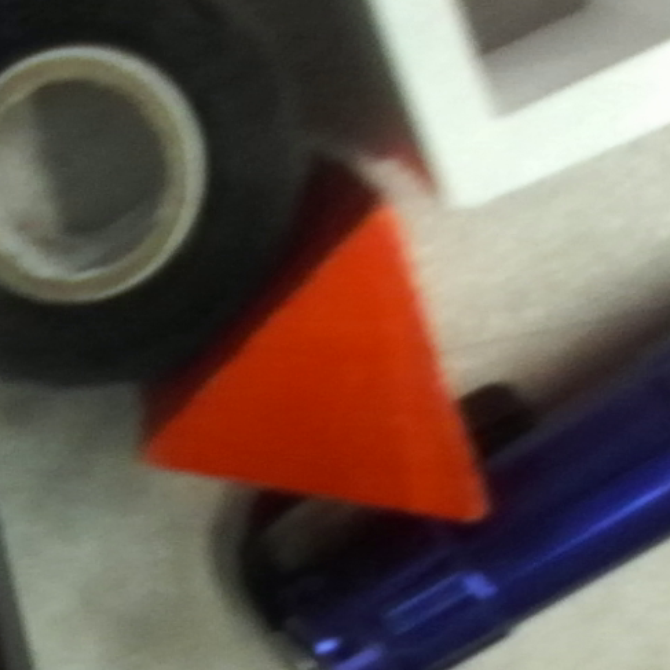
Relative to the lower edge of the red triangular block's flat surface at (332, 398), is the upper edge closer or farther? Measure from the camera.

Closer

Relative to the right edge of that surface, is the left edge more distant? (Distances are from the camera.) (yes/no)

No

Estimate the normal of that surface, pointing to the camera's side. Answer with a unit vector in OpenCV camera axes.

[0.14, 0.28, -0.95]

